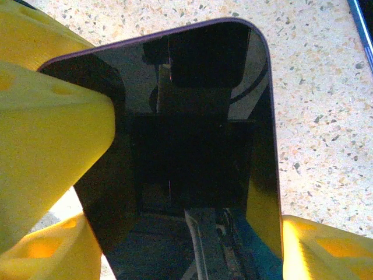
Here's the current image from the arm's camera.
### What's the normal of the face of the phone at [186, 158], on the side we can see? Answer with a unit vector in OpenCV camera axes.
x=-0.01, y=0.34, z=-0.94

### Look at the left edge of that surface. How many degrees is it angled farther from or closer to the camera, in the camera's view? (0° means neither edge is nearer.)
0°

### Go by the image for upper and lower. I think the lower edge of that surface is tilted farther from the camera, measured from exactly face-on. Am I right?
yep

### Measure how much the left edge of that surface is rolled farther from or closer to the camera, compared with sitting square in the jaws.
0°

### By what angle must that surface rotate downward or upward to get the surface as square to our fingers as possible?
turn it 6° downward

